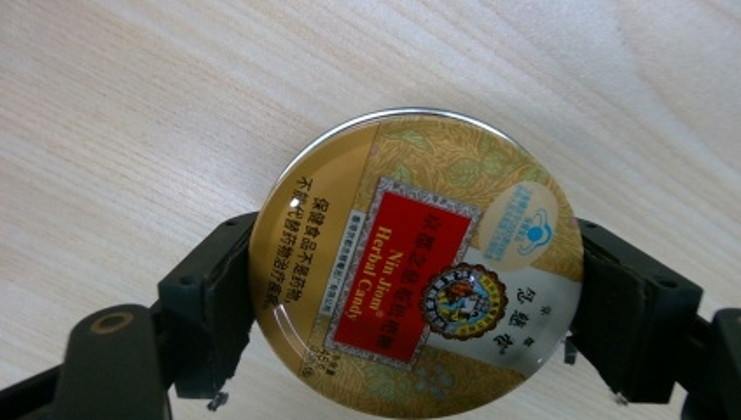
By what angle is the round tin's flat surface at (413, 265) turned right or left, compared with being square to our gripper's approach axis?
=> Left by 1 degree
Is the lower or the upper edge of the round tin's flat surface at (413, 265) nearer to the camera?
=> Upper
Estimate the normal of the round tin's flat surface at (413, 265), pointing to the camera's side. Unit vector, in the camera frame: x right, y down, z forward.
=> x=-0.02, y=0.25, z=-0.97
